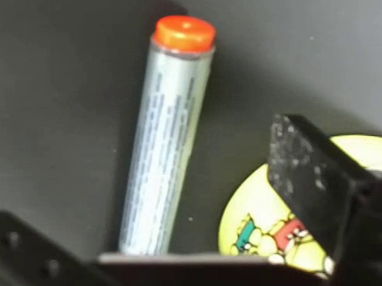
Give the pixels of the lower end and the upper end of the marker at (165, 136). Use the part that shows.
(139, 258) and (190, 16)

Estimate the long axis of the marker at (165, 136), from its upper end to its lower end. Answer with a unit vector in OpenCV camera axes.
[-0.20, 0.83, 0.52]

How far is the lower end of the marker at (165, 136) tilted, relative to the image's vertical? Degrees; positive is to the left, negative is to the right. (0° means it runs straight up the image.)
12

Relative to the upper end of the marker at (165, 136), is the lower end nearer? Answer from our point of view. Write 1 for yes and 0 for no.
0

